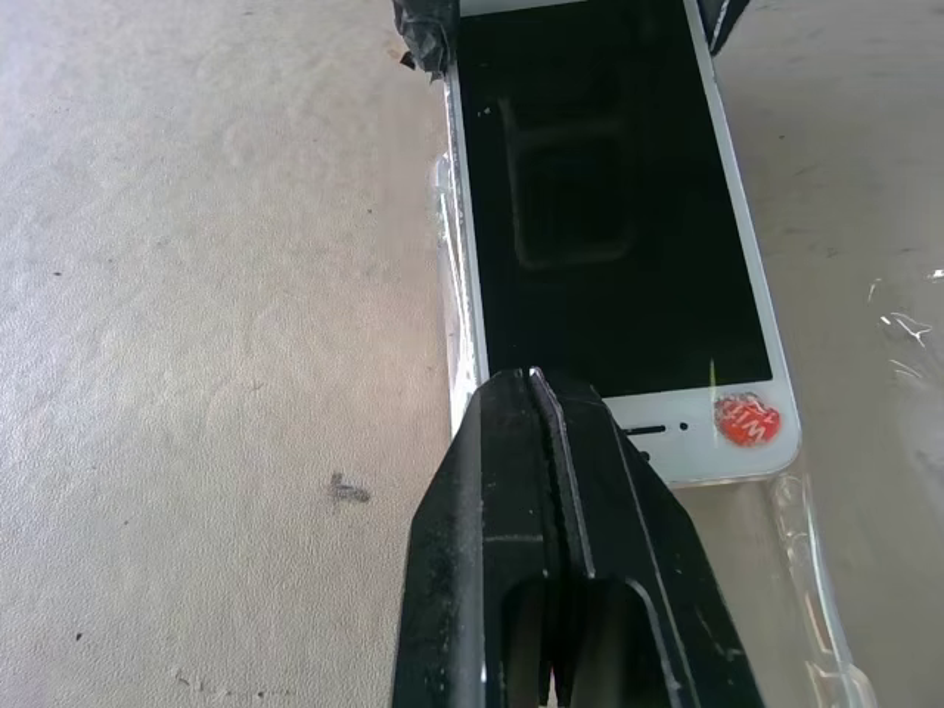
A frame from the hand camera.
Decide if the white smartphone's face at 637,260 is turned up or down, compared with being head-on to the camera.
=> up
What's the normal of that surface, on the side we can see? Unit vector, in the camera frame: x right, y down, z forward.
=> (-0.12, -0.26, -0.96)
